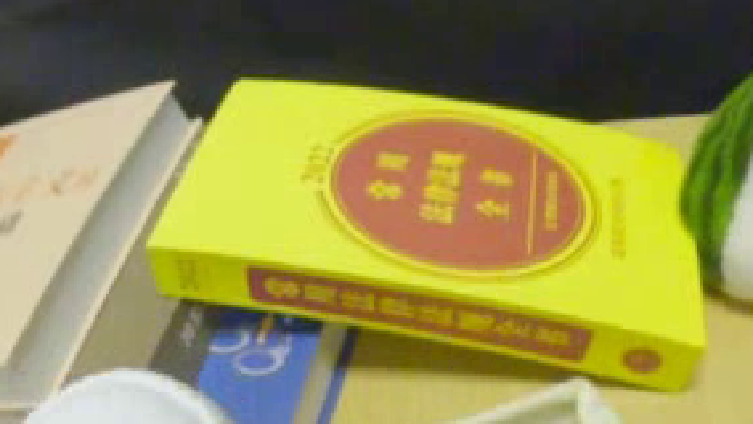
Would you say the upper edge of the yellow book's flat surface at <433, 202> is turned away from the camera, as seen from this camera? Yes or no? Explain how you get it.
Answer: Normal (right, down, forward): (0.00, -0.71, -0.70)
Result: Yes
